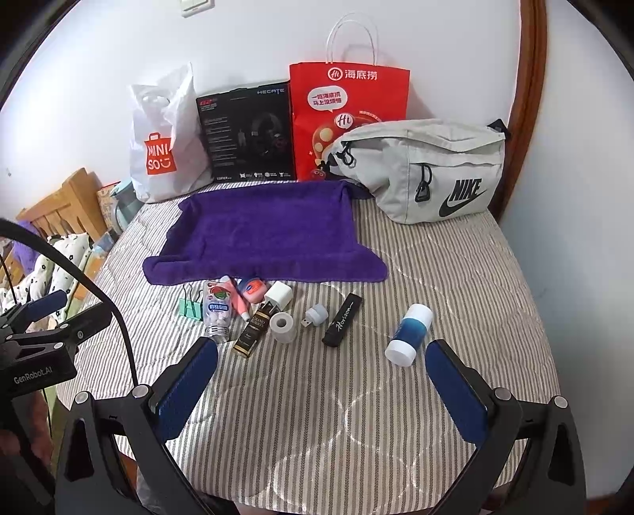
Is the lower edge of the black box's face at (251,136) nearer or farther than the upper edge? farther
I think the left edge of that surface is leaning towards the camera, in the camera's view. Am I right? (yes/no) no
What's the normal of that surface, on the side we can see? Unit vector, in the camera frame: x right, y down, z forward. [-0.09, 0.73, -0.68]
